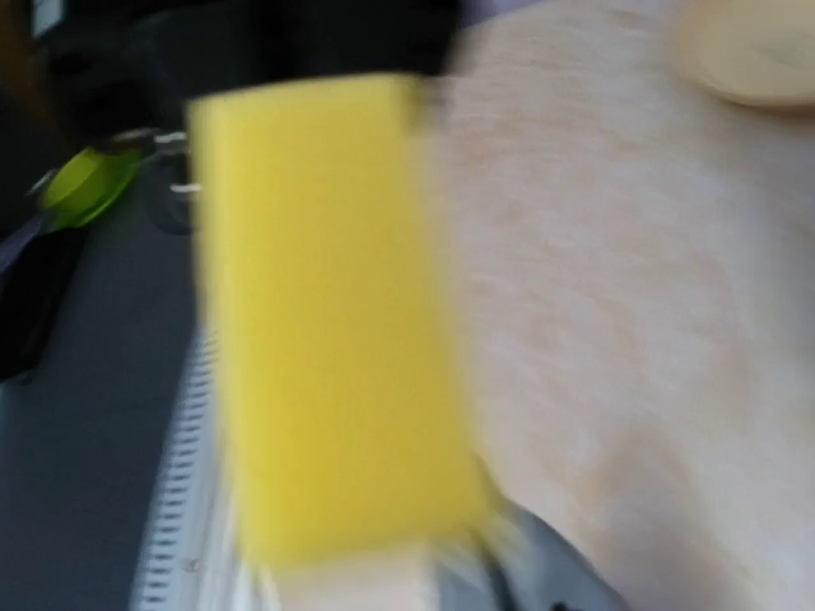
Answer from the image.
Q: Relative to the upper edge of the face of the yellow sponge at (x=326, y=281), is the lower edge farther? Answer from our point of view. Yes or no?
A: No.
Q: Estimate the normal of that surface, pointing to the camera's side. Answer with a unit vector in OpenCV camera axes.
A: x=0.03, y=-0.45, z=-0.89
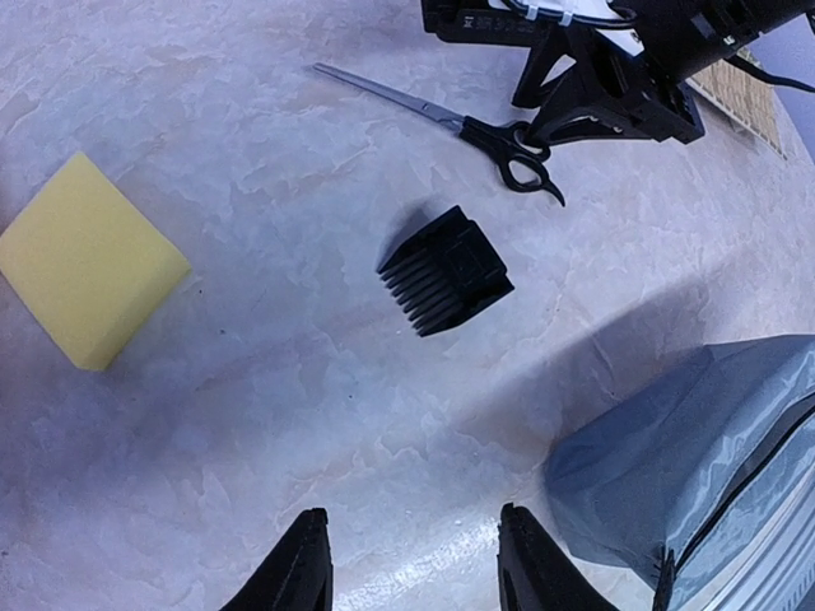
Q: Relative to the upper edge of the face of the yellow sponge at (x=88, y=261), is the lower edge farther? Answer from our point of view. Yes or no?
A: No.
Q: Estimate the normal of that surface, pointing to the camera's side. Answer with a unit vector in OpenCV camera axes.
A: x=0.23, y=-0.22, z=-0.95
